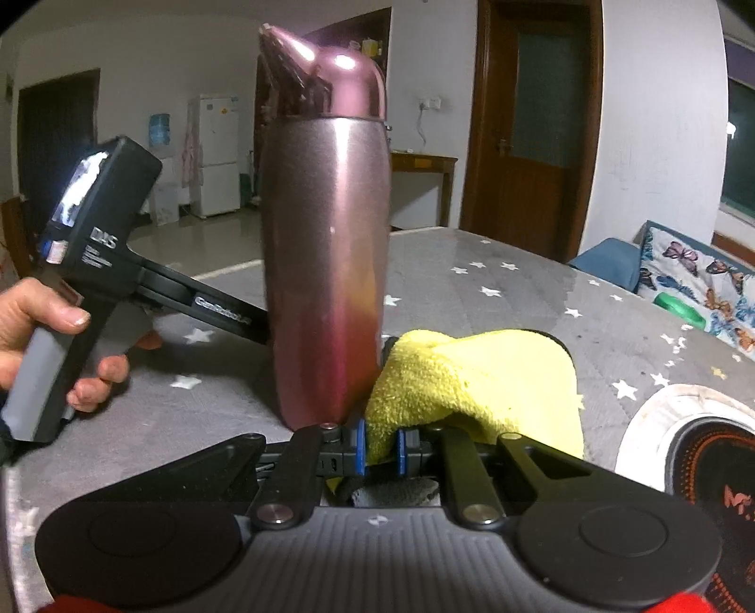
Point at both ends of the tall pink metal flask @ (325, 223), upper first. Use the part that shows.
(335, 22) and (327, 428)
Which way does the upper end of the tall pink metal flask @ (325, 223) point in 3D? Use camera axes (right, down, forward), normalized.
[0.05, -0.94, -0.34]
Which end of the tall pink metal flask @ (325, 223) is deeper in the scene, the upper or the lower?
Lower
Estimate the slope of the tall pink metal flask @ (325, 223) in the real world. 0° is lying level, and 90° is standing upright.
82 deg
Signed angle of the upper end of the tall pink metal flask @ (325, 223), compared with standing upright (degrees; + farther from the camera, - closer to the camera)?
8
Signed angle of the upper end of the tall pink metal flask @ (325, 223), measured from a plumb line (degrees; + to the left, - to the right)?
0
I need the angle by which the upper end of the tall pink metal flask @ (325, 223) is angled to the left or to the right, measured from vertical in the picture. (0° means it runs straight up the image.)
1 deg right
